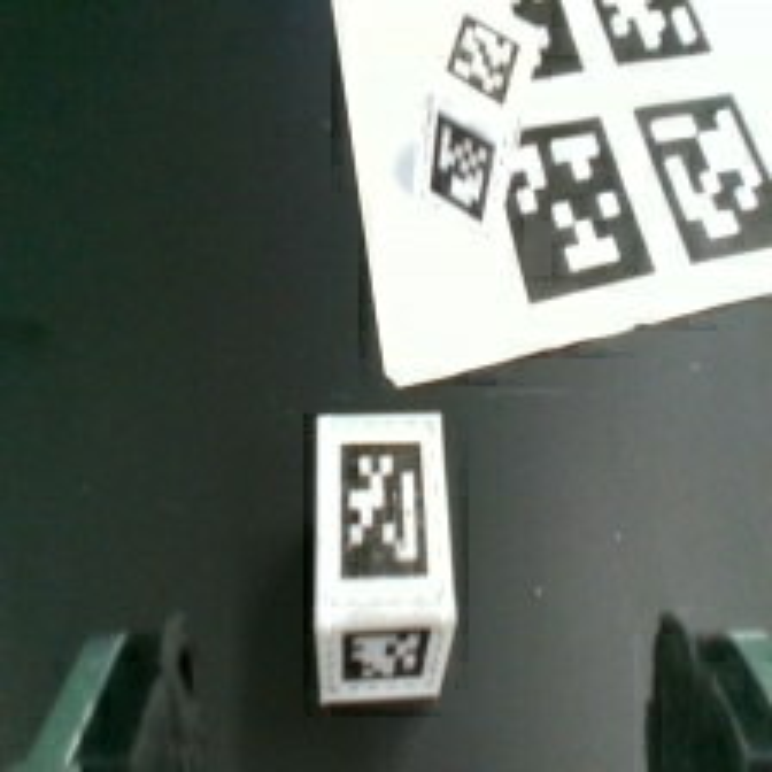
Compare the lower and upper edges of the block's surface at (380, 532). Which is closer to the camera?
Lower
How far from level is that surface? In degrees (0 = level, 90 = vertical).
2 degrees
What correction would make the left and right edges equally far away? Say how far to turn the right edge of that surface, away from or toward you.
Turn it toward me by 4 degrees
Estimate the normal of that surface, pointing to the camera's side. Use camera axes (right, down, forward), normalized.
x=0.08, y=-0.54, z=-0.84
